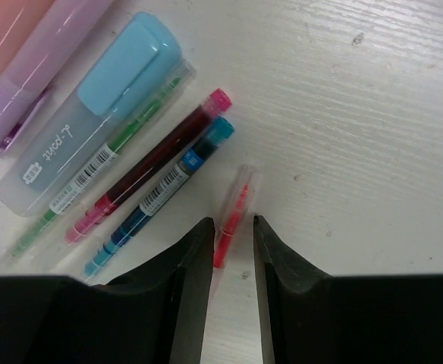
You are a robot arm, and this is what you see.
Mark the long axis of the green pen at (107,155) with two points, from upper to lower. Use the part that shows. (192,66) and (7,259)
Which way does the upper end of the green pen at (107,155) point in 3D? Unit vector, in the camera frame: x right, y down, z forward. (0.72, -0.62, -0.32)
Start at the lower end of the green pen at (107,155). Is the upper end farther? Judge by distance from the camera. no
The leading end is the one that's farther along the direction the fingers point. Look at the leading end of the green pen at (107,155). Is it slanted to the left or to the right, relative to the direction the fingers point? right
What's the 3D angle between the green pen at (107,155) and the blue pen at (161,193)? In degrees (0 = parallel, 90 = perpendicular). 4°
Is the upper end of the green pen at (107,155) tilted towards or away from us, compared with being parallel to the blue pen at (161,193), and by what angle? 0°
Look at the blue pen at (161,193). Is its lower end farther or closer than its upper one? farther
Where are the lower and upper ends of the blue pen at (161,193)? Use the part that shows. (85,274) and (228,122)
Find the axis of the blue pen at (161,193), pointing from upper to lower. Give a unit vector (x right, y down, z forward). (-0.67, 0.66, 0.34)
